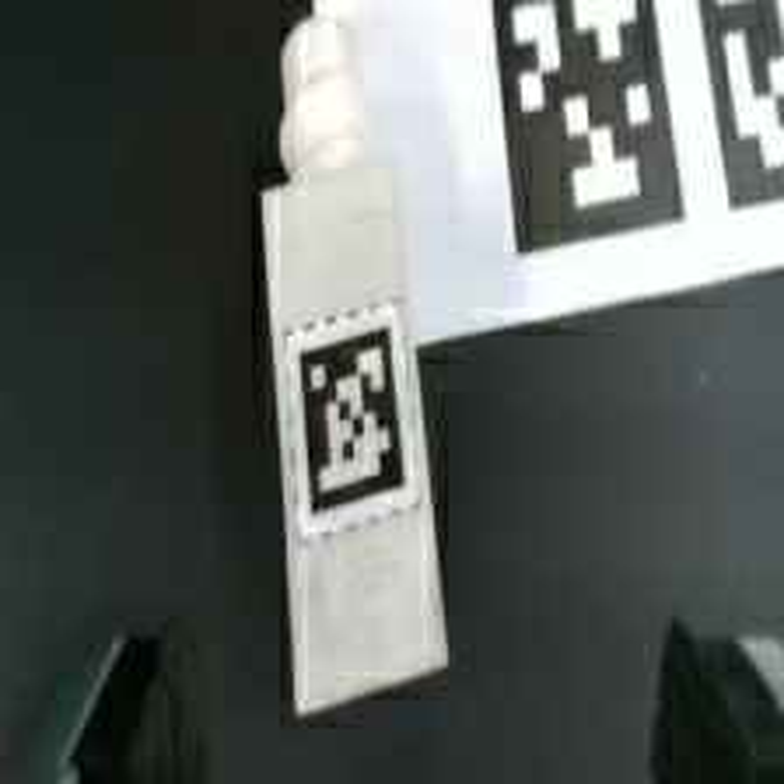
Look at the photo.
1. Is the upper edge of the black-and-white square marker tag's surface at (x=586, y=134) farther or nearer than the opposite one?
farther
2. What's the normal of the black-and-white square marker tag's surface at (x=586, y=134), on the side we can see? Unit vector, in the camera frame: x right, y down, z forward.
[0.00, -0.20, -0.98]
